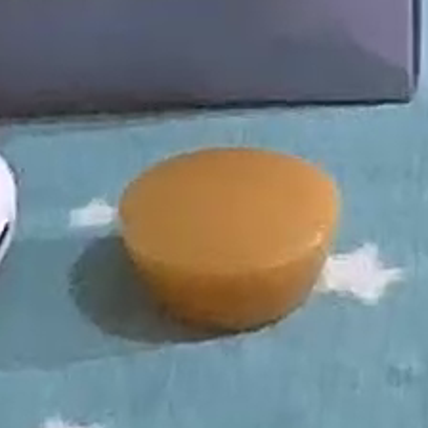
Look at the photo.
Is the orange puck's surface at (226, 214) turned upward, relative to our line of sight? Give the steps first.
Normal (right, down, forward): [-0.08, -0.79, -0.61]
Result: Yes
